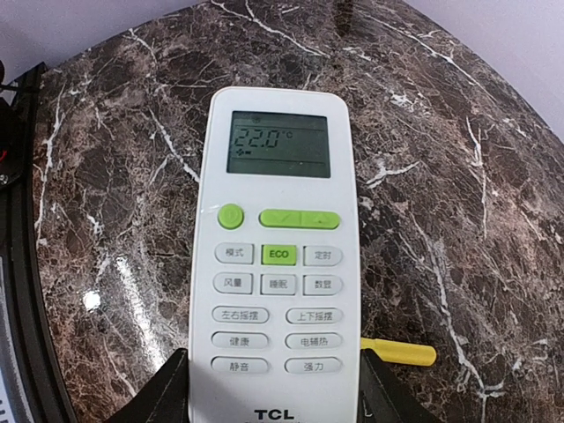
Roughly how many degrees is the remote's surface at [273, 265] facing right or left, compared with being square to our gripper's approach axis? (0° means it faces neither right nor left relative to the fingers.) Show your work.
Normal (right, down, forward): x=0.10, y=-0.31, z=-0.95
Fingers: x=-0.02, y=-0.43, z=0.90
Result: right by 6 degrees
